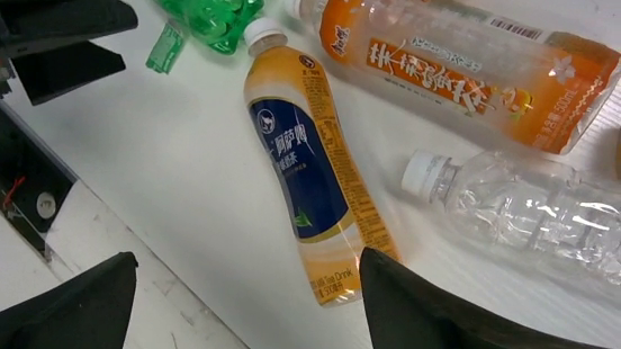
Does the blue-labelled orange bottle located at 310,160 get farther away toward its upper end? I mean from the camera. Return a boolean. true
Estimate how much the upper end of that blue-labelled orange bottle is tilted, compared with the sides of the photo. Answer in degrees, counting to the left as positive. 21
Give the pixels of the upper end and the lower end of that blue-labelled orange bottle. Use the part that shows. 256,18 and 362,298
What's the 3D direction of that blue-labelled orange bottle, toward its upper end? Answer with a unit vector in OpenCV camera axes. [-0.35, -0.92, 0.21]
